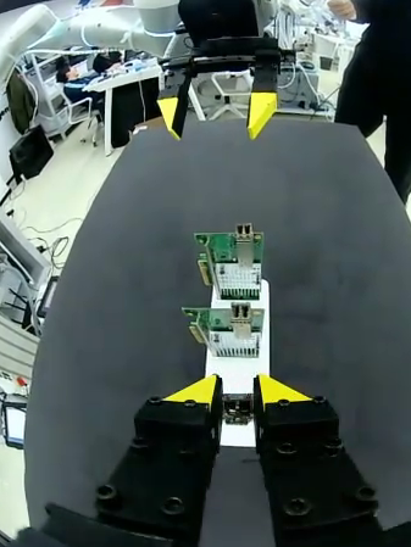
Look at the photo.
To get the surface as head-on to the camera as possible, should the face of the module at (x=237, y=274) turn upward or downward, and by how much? Turn it 60 deg up
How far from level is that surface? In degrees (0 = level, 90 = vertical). 90 deg
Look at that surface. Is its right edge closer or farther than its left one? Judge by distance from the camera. Closer
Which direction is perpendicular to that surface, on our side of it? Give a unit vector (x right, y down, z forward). (-0.17, 0.86, -0.49)
